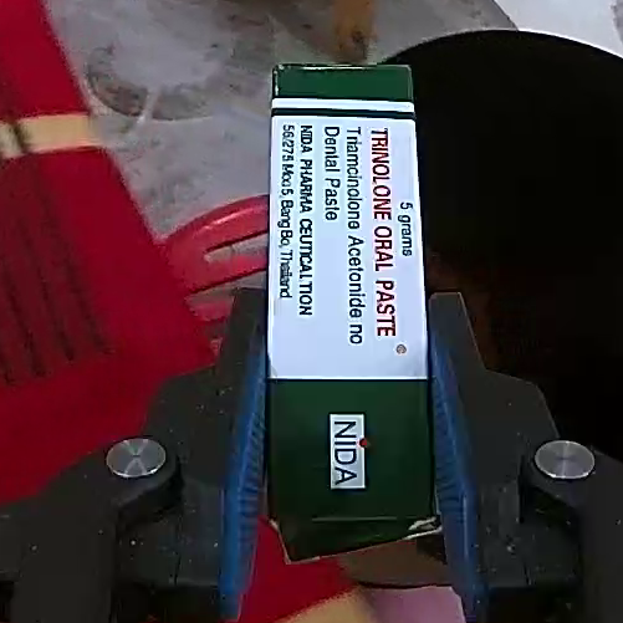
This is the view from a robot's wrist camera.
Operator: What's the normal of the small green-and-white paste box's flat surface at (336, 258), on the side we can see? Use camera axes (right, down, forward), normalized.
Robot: (0.06, -0.24, -0.97)
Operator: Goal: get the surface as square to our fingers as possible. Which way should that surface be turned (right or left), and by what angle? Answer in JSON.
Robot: {"turn": "left", "degrees": 7}
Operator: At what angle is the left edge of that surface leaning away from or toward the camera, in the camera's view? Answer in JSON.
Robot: {"direction": "toward", "degrees": 5}
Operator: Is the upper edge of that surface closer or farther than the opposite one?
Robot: Farther
